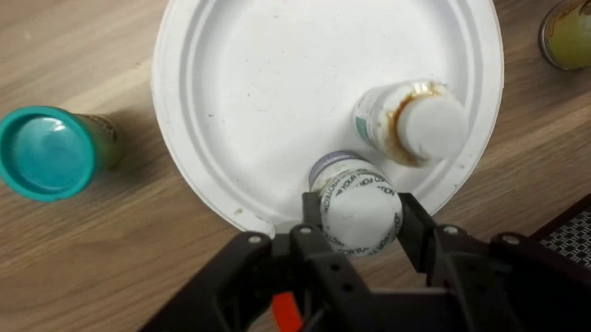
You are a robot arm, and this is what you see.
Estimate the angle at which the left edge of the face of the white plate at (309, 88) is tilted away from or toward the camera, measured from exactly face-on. Toward by 5 degrees.
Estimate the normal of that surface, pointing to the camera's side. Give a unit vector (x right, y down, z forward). (0.05, 0.22, -0.97)
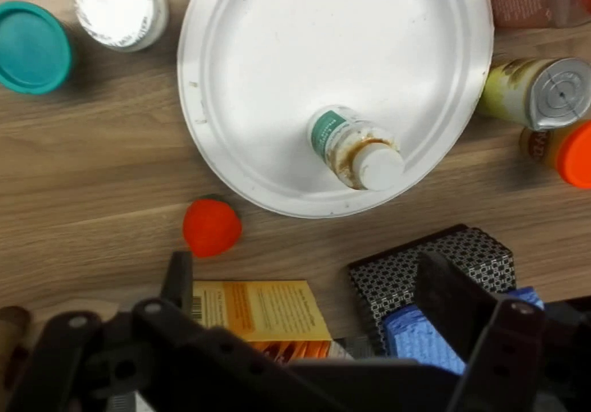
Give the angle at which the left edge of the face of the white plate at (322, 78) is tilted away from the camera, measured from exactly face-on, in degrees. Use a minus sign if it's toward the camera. -14
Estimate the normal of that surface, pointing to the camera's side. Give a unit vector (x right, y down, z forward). (0.19, 0.38, -0.91)
